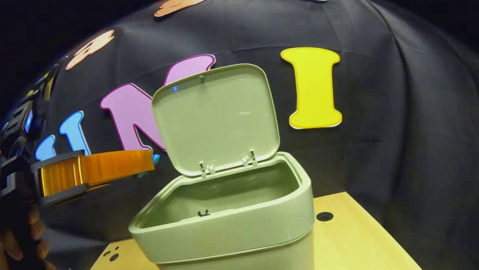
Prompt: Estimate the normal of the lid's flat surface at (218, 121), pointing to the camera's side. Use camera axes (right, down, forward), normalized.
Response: (-0.05, 0.10, -0.99)

